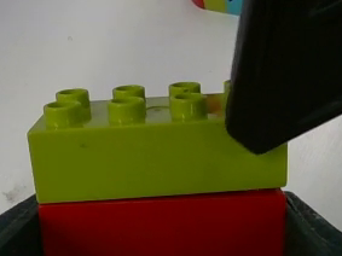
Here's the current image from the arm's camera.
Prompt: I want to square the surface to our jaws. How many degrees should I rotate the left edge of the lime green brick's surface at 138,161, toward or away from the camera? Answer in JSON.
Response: {"turn": "away", "degrees": 3}

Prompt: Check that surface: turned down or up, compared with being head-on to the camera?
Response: Down.

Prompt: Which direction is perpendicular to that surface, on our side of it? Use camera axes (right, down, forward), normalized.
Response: x=0.03, y=0.23, z=-0.97

